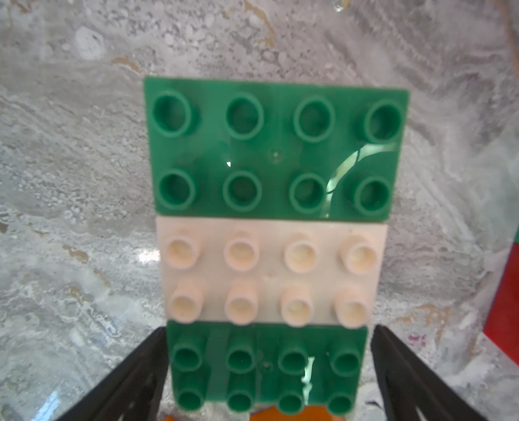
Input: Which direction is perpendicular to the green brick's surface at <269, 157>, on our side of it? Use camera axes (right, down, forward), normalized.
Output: [-0.02, 0.30, -0.95]
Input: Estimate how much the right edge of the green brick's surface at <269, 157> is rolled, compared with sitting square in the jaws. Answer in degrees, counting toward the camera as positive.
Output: -1
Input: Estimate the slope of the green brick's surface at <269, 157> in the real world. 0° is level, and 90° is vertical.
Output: 0°
